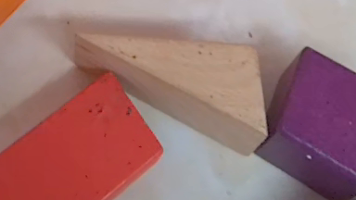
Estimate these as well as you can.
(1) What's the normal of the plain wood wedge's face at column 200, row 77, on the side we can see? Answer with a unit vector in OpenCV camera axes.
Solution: [0.09, -0.20, -0.98]
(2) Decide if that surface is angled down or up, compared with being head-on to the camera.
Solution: up
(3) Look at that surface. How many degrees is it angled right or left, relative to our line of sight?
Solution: 7° right
